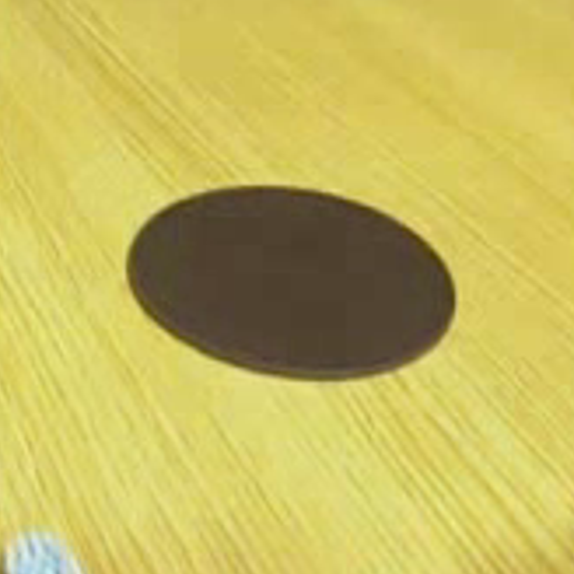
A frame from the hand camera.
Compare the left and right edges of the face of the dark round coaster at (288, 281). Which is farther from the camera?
the right edge

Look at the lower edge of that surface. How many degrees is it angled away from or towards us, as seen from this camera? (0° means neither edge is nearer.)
towards us by 50°

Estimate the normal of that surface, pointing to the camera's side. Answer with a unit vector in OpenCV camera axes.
(0.18, -0.75, -0.63)

